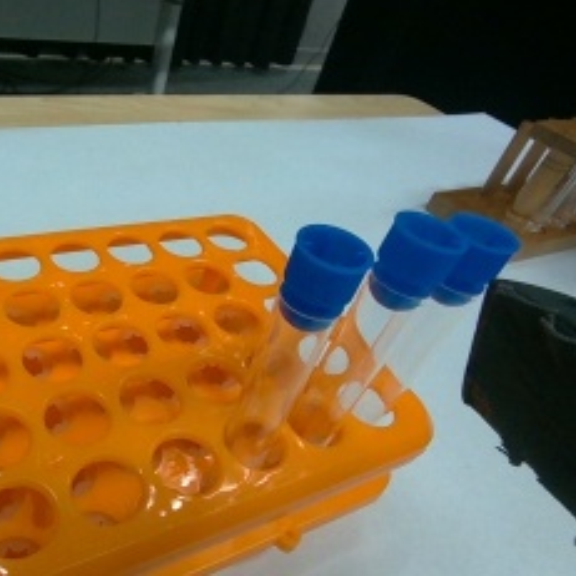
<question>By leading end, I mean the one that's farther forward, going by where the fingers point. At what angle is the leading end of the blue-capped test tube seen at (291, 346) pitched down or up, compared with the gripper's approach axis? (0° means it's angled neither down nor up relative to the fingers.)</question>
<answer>down by 64 degrees</answer>
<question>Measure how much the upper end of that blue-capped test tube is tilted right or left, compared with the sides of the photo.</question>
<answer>right by 25 degrees</answer>
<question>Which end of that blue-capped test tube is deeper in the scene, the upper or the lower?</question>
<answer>lower</answer>
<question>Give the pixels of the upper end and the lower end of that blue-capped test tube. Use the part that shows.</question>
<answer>(343, 230) and (237, 462)</answer>
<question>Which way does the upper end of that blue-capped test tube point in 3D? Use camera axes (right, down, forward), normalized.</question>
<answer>x=0.28, y=-0.70, z=-0.65</answer>
